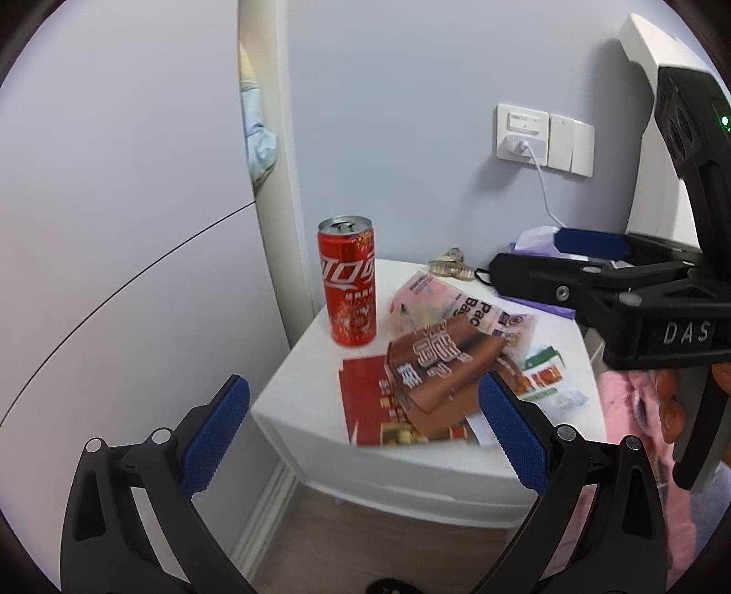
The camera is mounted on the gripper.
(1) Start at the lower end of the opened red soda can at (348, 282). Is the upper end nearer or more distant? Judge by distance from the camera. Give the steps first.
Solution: Ends: upper (342, 216); lower (355, 347)
Axis, lower to upper (right, down, forward): (-0.05, -0.82, -0.56)
Result: nearer
